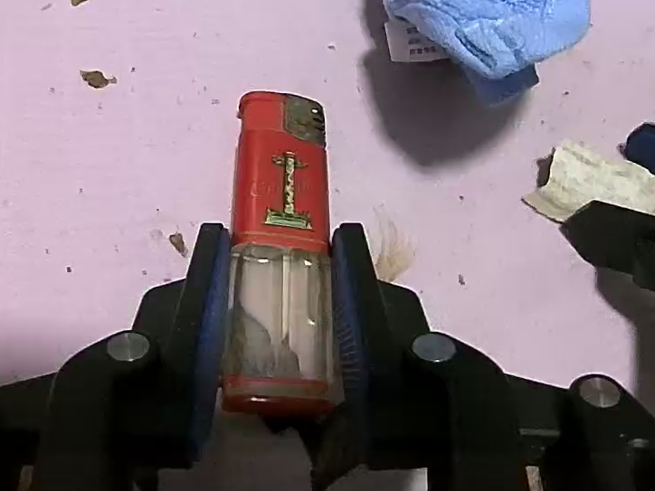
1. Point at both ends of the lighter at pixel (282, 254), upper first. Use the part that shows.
(288, 92) and (275, 415)
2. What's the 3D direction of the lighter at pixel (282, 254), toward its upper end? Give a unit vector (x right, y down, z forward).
[-0.01, -0.91, 0.41]
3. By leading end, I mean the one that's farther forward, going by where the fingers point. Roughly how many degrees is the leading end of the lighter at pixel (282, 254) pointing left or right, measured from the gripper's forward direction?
3° right
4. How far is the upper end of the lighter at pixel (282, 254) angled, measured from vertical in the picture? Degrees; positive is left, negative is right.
-2
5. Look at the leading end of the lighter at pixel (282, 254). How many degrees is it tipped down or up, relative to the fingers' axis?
35° up
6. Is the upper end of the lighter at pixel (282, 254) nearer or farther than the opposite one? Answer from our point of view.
farther
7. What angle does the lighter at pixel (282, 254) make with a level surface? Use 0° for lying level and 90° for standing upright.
3°
